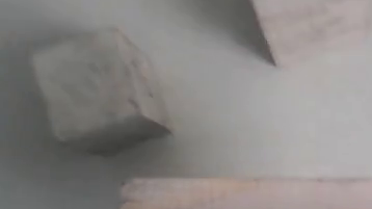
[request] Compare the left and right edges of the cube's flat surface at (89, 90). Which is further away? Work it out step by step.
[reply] Normal (right, down, forward): (-0.31, -0.26, -0.91)
Result: The left edge
